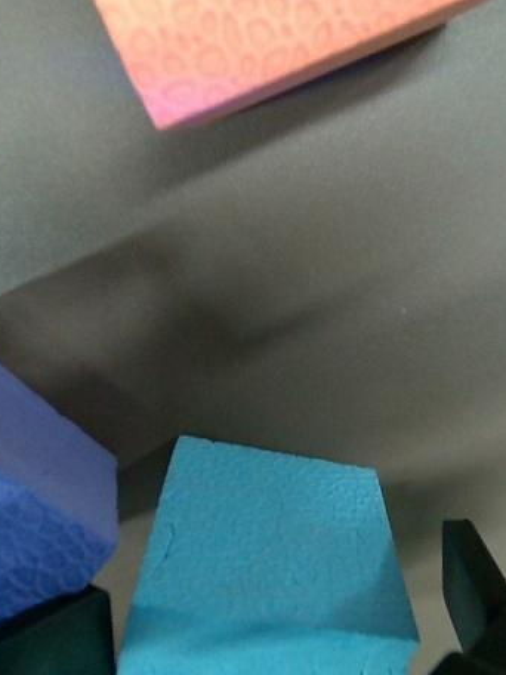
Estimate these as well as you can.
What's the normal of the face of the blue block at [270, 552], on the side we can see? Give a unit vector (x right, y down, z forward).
(0.20, -0.88, -0.43)

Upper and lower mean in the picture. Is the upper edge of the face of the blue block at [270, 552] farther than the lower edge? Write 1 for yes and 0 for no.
1

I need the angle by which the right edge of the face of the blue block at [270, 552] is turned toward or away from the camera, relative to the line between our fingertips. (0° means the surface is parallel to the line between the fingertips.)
14° away.

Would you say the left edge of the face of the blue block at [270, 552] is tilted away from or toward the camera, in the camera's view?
Toward.

